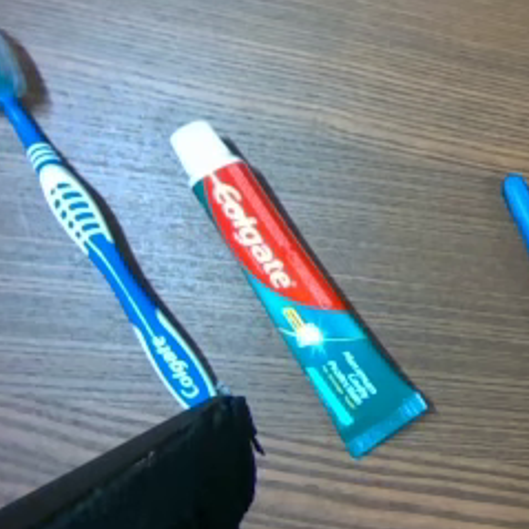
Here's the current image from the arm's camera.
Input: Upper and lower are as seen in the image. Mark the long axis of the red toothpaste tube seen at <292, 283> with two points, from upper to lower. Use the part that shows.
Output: <187, 124> and <393, 434>
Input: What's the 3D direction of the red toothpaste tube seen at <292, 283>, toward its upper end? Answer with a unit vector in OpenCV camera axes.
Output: [-0.52, -0.84, 0.15]
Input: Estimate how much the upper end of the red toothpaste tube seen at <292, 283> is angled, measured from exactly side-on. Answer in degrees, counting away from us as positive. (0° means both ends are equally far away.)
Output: 7
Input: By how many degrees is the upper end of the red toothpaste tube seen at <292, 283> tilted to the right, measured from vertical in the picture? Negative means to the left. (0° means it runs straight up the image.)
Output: -34
